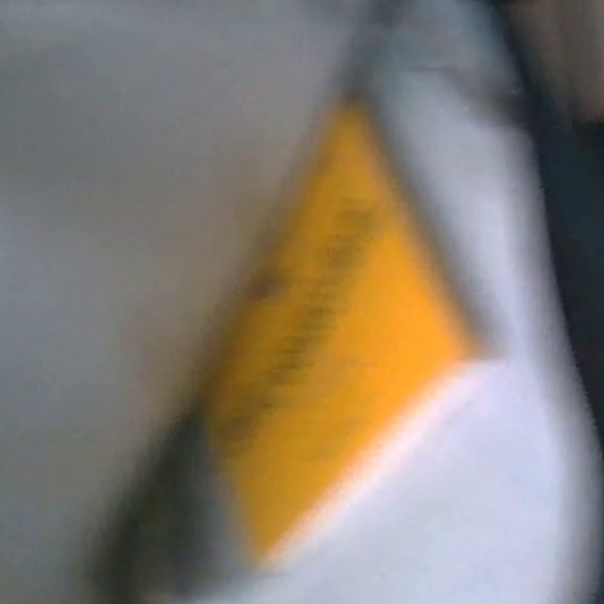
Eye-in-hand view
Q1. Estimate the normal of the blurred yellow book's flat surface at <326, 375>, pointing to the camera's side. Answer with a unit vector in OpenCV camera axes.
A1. [-0.63, -0.07, -0.77]

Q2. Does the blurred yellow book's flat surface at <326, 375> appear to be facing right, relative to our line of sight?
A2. no

